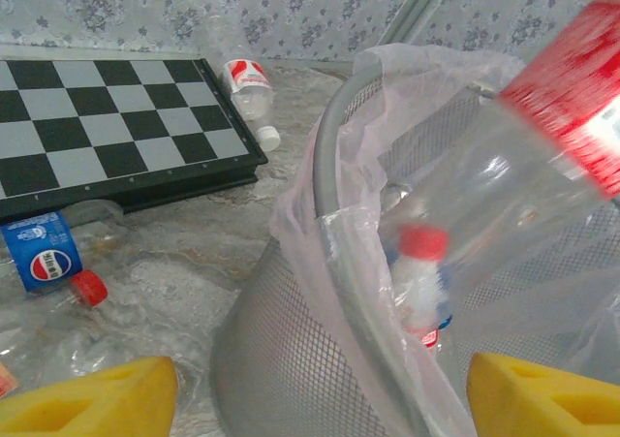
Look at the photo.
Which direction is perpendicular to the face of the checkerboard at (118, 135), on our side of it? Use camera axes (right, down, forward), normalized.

x=0.43, y=-0.52, z=-0.74

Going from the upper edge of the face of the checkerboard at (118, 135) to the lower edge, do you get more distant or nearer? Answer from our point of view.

Nearer.

